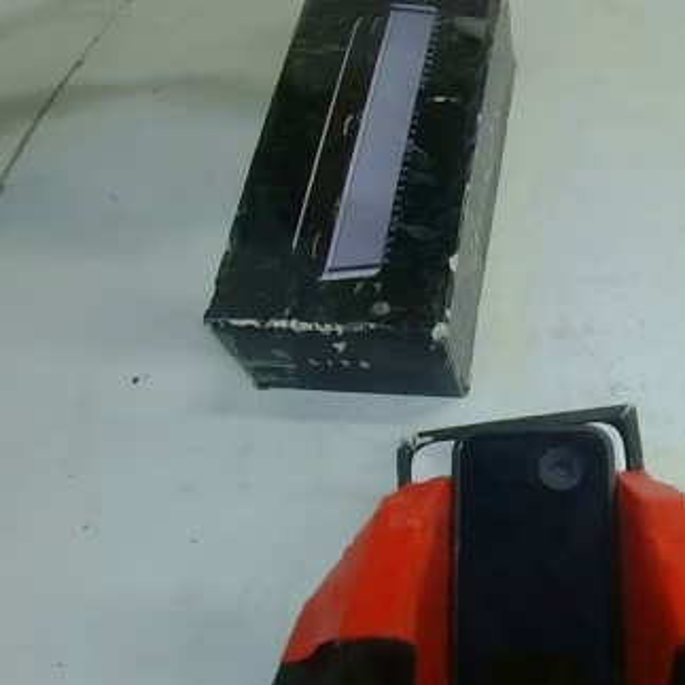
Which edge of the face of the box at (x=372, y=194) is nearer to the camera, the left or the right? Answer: The right edge
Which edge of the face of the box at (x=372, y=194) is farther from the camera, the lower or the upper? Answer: The upper edge
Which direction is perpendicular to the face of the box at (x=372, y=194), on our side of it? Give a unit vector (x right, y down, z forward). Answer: x=-0.32, y=-0.57, z=-0.76
